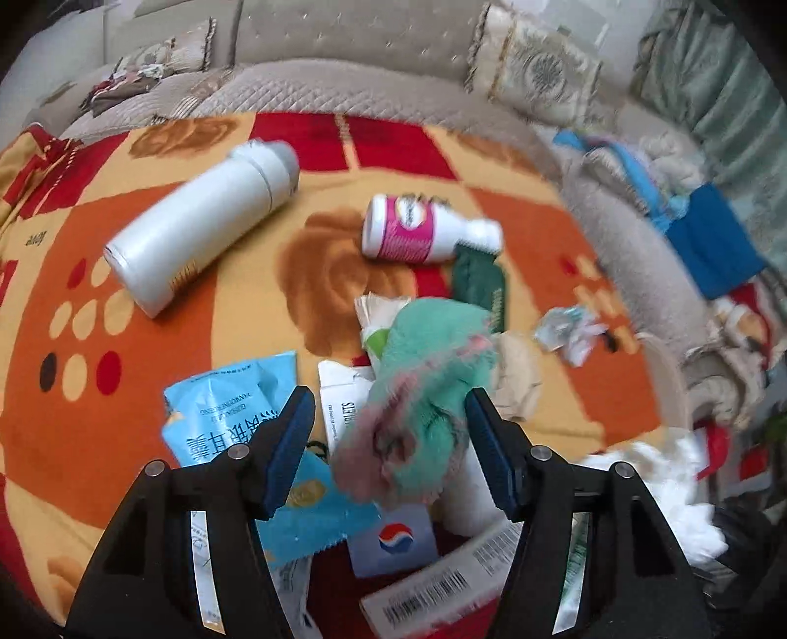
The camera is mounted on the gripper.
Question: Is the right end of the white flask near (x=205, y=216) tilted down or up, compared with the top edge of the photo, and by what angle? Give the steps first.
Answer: Ends: right (x=296, y=154); left (x=126, y=292)
Result: Up by 39°

